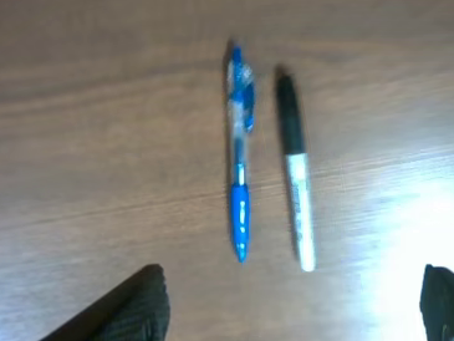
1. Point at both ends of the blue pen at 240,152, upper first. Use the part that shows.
241,45 and 238,262
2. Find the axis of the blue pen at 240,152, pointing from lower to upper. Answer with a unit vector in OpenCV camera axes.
(0.00, -0.96, -0.27)
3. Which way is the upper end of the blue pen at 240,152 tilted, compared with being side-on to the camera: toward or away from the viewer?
toward
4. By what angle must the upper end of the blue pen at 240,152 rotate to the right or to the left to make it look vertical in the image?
turn it 1 degree left
